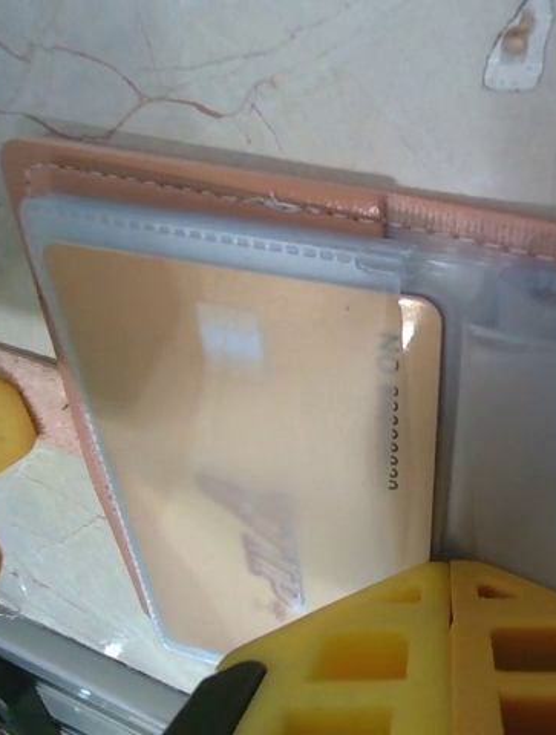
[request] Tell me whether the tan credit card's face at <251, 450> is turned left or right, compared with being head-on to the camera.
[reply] Left
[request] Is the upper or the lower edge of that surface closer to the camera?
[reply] Upper
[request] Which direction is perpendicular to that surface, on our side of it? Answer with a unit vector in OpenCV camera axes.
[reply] (-0.51, 0.48, -0.71)
